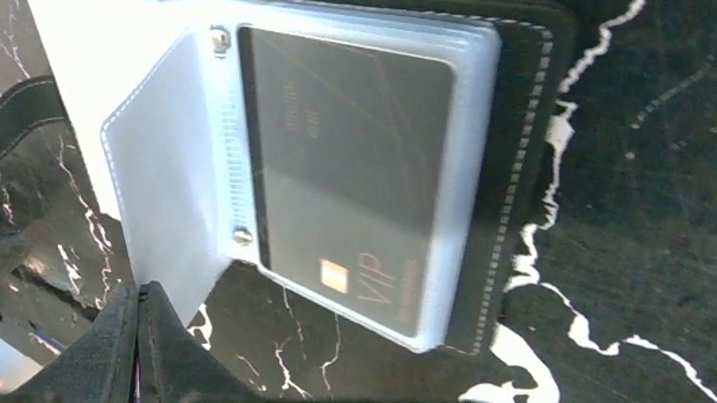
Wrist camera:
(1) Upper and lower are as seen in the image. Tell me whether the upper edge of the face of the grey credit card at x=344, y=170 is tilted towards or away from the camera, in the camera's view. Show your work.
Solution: Normal (right, down, forward): (-0.43, 0.55, -0.72)
Result: Towards the camera.
